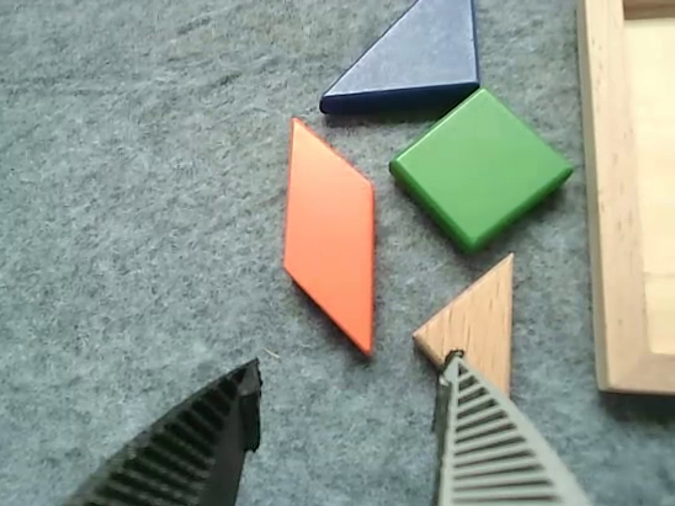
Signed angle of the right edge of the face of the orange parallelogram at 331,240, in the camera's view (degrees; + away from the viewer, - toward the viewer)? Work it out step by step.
Normal (right, down, forward): x=-0.12, y=-0.29, z=-0.95
Result: -8

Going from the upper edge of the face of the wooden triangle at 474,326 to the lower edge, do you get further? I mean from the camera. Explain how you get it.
Normal (right, down, forward): x=-0.10, y=-0.31, z=-0.95
Result: no

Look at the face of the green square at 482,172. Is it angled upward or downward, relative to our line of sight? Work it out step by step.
Normal (right, down, forward): x=-0.10, y=-0.29, z=-0.95
Result: up

